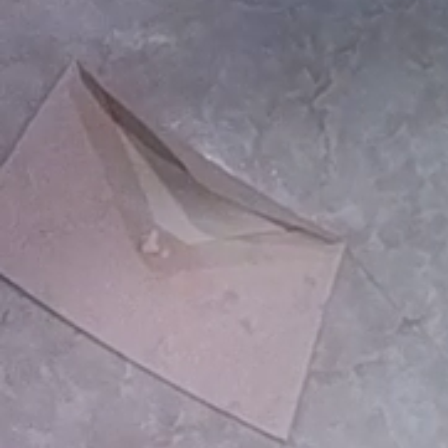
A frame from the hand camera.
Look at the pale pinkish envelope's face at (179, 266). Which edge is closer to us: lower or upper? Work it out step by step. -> Normal (right, down, forward): (0.32, -0.39, -0.86)
Result: Lower.
